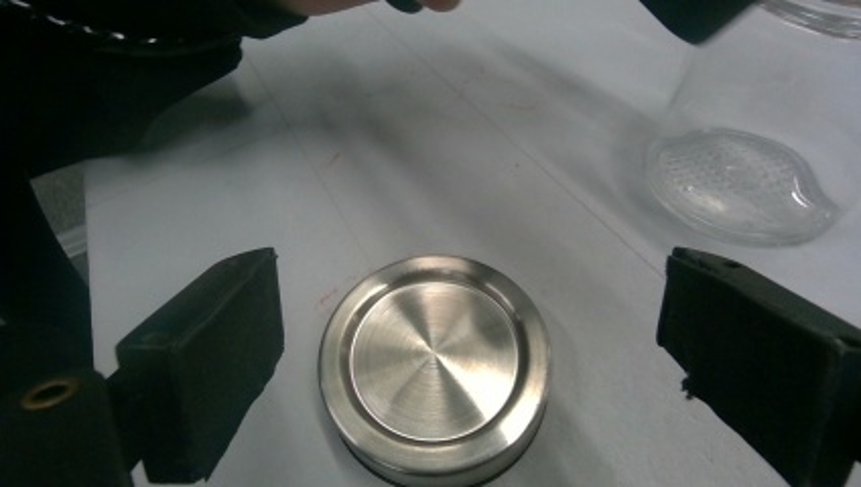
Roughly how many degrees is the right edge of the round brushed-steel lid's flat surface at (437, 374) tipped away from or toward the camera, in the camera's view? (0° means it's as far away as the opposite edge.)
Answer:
Toward by 5°
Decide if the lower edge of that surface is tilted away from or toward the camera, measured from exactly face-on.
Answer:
Toward
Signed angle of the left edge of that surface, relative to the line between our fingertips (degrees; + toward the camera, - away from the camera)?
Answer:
-6
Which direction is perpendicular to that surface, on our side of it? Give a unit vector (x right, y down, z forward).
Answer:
[-0.09, -0.60, -0.79]
